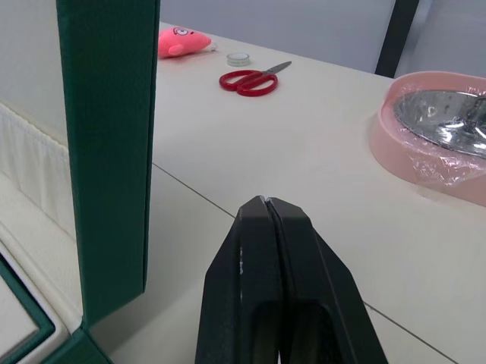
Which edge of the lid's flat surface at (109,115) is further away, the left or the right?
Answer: Right
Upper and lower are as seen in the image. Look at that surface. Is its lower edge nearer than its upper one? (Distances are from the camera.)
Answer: No
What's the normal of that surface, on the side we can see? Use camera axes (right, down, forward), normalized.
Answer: (0.68, 0.41, -0.61)
